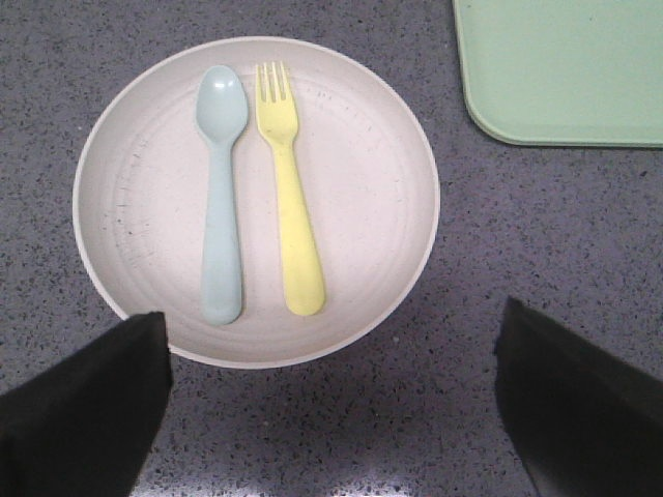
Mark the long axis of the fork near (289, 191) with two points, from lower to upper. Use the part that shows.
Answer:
(308, 315) and (268, 63)
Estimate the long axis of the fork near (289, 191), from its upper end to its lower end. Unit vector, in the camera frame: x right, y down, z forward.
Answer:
(0.17, 0.93, -0.33)
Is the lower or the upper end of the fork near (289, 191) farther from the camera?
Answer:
upper
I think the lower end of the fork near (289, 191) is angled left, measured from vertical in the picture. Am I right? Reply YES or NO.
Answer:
NO
